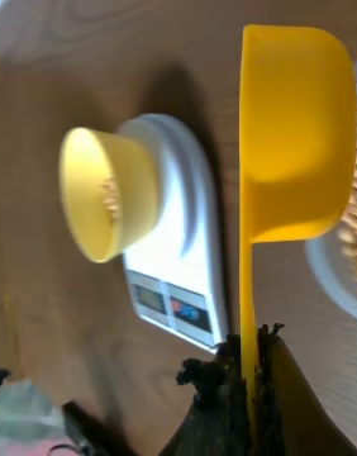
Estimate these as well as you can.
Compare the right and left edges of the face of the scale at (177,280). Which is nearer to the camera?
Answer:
Right
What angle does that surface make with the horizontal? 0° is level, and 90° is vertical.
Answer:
7 degrees
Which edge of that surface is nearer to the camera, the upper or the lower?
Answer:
Upper
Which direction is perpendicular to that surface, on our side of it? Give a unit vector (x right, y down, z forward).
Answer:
[-0.80, 0.29, -0.53]
